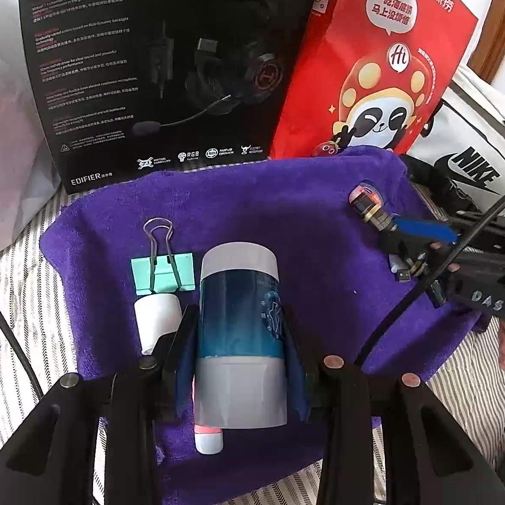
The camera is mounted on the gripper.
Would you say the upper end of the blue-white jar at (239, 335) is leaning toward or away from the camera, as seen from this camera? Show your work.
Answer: Ends: upper (236, 242); lower (243, 428)
Axis, lower to upper (right, down, forward): x=-0.06, y=-0.90, z=0.44
Result: away
